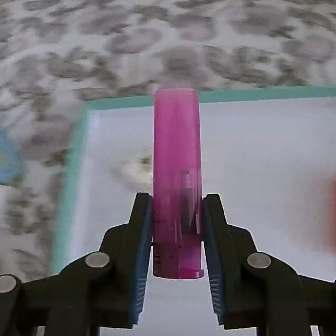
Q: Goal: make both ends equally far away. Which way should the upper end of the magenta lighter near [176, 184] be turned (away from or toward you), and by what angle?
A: Turn it toward me by 12°.
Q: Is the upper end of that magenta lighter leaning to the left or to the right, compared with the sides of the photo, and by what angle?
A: 0°.
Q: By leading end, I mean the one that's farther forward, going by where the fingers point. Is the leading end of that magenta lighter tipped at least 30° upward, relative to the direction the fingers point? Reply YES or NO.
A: YES
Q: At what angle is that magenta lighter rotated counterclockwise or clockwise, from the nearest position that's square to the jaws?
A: 0°.
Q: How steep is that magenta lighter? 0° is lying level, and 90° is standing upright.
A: 9°.
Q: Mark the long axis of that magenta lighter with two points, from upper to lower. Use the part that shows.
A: [176, 88] and [176, 279]
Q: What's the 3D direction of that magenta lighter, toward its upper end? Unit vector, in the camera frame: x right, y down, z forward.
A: [0.01, -0.97, 0.24]
